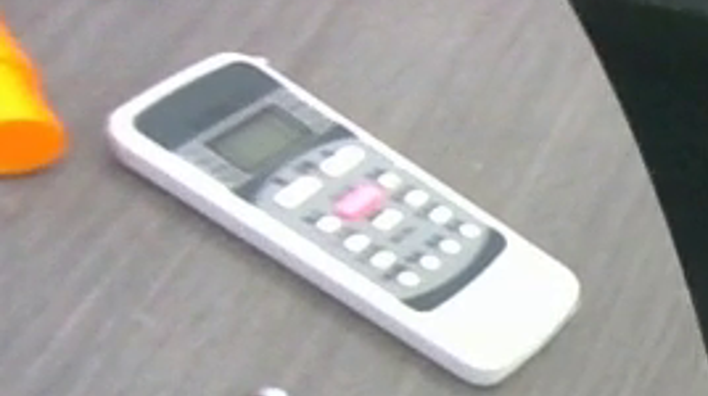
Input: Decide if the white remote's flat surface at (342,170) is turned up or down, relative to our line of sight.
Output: Up.
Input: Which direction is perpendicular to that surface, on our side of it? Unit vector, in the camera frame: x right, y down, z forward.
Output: [0.04, -0.60, -0.80]
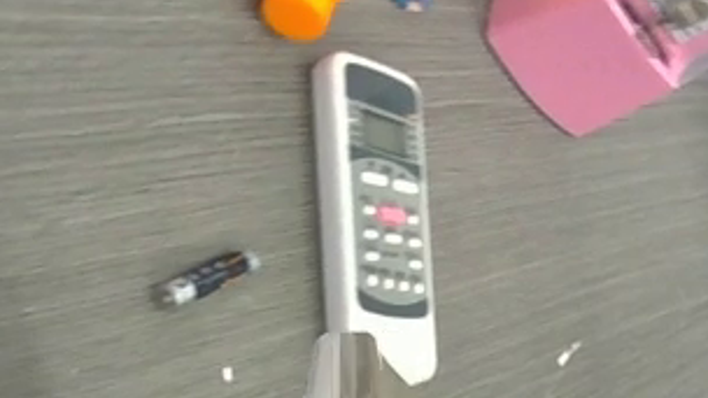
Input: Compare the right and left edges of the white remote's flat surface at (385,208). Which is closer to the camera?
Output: Left.
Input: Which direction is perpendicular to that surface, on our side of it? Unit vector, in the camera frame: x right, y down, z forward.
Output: [0.71, -0.23, -0.67]
